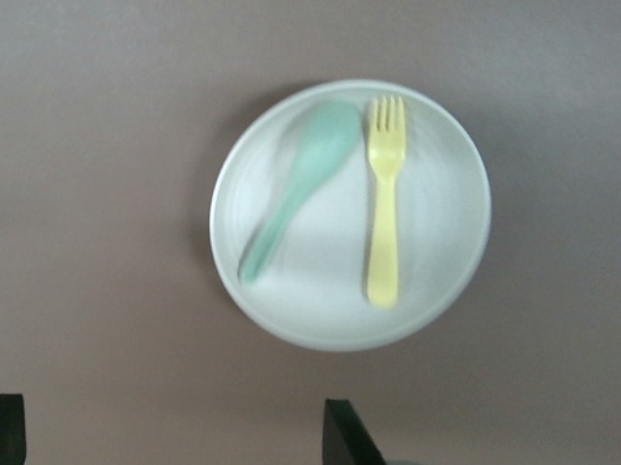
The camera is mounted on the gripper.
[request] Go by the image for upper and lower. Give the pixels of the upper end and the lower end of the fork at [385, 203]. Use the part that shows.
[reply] [387, 97] and [383, 307]
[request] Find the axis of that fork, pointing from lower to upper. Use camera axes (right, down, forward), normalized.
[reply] [-0.02, -0.96, -0.29]
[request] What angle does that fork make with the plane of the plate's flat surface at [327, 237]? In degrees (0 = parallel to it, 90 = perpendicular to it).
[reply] 0°
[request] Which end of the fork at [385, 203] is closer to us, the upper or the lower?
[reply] The upper end
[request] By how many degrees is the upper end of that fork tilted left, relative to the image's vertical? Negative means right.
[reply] -1
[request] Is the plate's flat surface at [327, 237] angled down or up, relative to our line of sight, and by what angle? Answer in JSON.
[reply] {"direction": "down", "degrees": 17}
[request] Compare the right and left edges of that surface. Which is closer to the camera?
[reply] The left edge
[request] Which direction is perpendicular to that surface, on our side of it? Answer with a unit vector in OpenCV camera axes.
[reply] [0.16, 0.28, -0.95]
